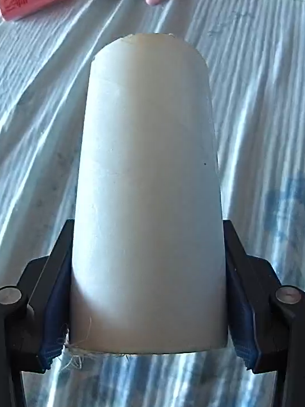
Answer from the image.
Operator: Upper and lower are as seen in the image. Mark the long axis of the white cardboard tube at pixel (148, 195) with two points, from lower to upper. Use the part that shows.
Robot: (148, 355) and (149, 33)
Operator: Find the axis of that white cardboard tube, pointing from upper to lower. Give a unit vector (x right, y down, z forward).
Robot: [0.00, 0.95, -0.33]
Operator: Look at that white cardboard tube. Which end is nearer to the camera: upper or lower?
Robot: lower
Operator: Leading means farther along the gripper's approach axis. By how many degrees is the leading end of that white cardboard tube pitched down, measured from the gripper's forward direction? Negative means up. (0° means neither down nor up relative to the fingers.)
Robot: -45
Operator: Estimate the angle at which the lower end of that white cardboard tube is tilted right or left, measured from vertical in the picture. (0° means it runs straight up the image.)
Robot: 0 deg
